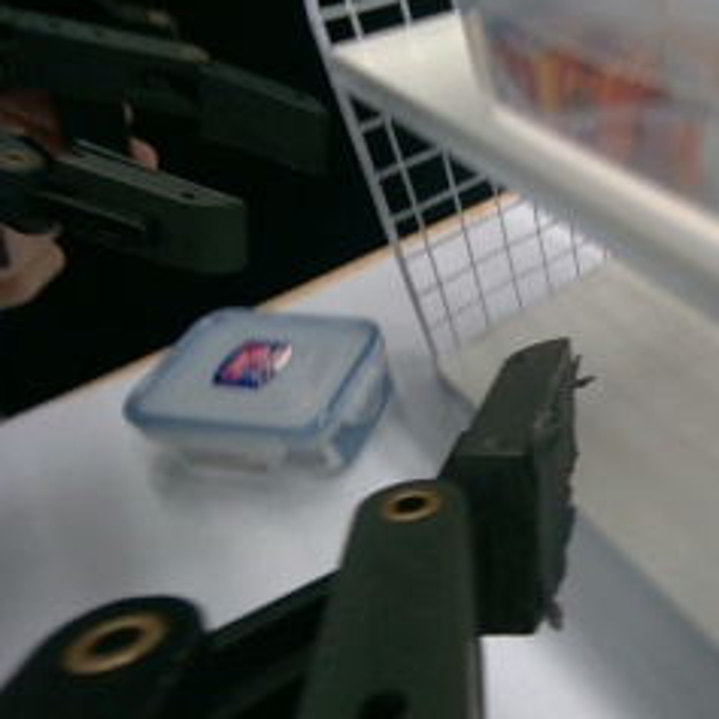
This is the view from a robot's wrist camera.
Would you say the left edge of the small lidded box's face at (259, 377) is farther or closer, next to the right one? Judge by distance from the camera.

farther

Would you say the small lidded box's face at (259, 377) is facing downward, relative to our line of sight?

no

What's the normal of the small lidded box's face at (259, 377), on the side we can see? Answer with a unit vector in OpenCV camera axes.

[-0.32, -0.69, -0.65]

